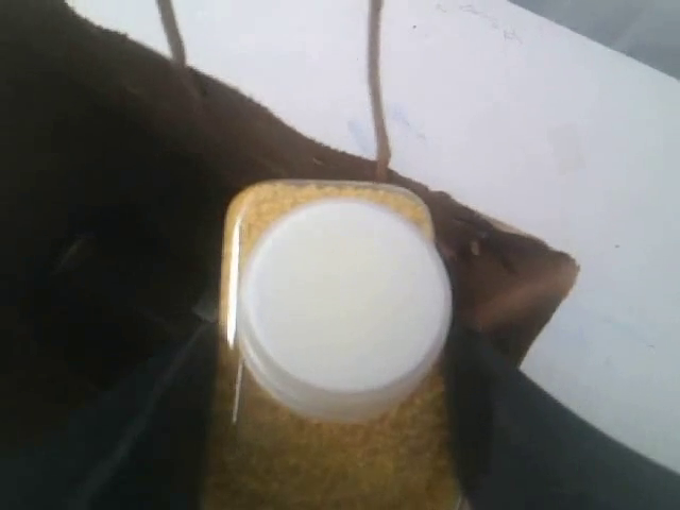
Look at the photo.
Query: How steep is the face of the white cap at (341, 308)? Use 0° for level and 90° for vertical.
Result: 1 degree
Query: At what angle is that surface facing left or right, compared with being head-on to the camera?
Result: right by 4 degrees
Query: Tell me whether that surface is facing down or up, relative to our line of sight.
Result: up
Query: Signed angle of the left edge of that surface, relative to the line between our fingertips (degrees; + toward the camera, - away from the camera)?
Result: 2
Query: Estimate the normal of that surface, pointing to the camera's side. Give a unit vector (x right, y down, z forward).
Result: x=0.07, y=-0.24, z=-0.97
